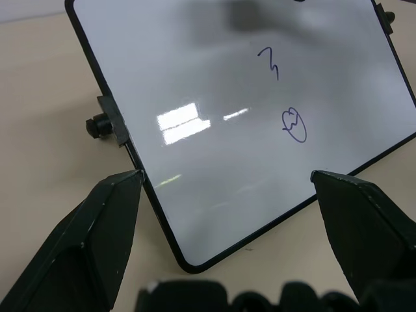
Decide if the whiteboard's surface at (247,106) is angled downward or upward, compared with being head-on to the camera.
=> up
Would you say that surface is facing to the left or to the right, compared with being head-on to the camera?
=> right
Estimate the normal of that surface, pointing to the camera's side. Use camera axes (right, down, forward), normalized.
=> (0.33, -0.14, -0.94)
